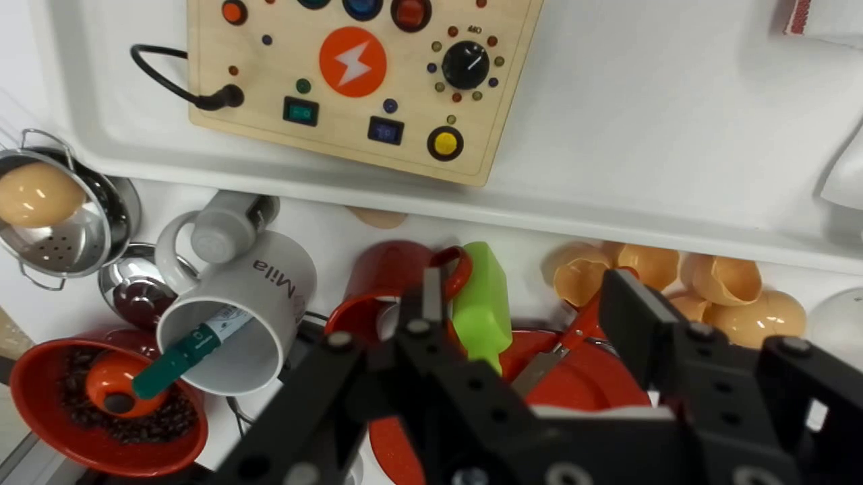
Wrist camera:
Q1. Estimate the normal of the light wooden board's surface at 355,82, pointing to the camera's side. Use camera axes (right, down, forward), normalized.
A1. [-0.07, 0.49, -0.87]

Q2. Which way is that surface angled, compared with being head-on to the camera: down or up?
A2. down

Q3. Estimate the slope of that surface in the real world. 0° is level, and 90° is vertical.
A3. 1°

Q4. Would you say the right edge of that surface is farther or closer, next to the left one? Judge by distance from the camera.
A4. closer

